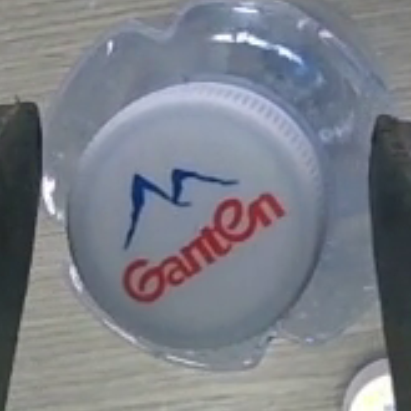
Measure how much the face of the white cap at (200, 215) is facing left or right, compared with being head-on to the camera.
0 degrees
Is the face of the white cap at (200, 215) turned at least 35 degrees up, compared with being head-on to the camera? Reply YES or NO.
NO
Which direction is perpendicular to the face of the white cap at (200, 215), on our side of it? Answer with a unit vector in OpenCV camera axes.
(0.01, 0.22, -0.98)
